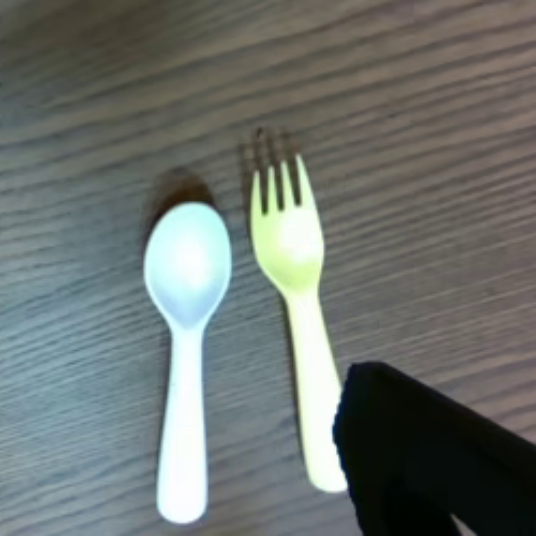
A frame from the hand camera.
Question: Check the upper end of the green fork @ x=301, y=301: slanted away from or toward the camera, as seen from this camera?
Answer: Toward

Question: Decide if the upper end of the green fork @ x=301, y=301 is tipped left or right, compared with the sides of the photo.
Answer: Left

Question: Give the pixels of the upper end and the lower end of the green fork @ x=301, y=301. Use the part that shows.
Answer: x=272, y=131 and x=332, y=491

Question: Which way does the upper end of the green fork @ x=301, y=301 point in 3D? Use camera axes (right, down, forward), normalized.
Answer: (-0.12, -0.87, -0.49)

